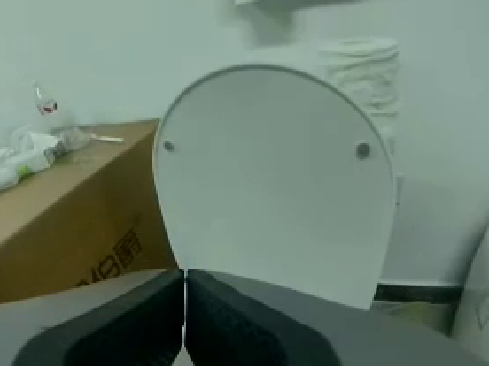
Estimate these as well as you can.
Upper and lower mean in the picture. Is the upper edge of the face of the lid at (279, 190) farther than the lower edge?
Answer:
No
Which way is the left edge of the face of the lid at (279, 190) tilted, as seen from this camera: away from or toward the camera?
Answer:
Away
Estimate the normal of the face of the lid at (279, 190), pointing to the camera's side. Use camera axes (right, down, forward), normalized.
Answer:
[-0.35, 0.44, -0.82]
